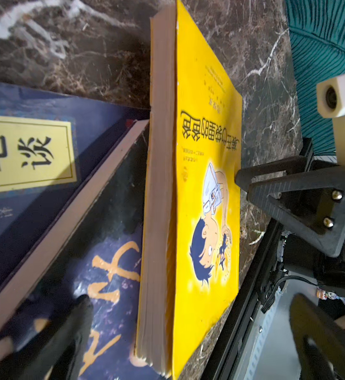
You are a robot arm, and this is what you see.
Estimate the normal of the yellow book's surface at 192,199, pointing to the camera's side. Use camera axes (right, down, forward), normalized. x=0.85, y=-0.01, z=-0.52
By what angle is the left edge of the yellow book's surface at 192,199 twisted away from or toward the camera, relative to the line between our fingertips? 62° toward.
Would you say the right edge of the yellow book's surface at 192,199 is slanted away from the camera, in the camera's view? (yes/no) Yes.
